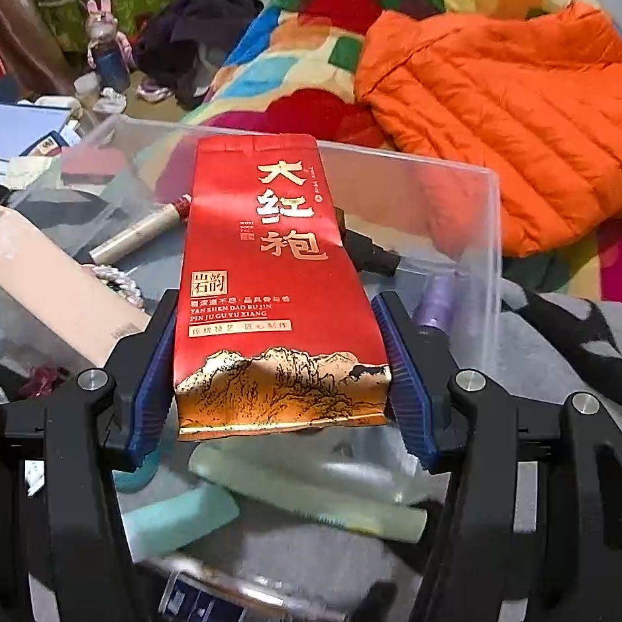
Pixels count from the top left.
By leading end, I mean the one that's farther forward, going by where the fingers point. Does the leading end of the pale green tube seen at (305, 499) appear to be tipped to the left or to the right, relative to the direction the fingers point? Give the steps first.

Ends: left (191, 455); right (424, 528)
Axis, right to left (right, down, forward): x=-0.94, y=-0.24, z=0.22
Fingers: x=-0.08, y=-0.50, z=0.86
Result: left

